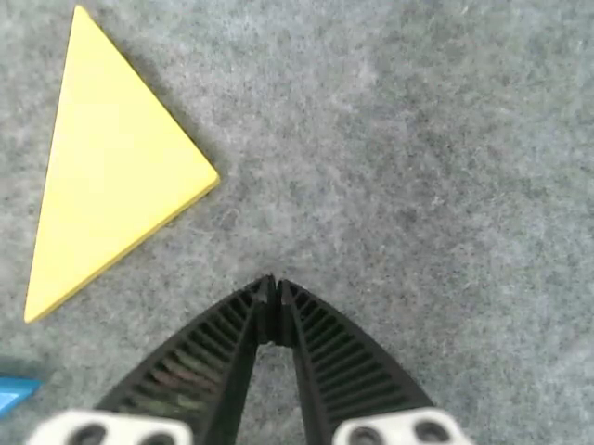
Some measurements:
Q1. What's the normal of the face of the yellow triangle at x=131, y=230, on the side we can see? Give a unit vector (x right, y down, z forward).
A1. [0.09, -0.06, -0.99]

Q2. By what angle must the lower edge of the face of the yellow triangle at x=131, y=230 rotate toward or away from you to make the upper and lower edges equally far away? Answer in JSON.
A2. {"turn": "away", "degrees": 3}

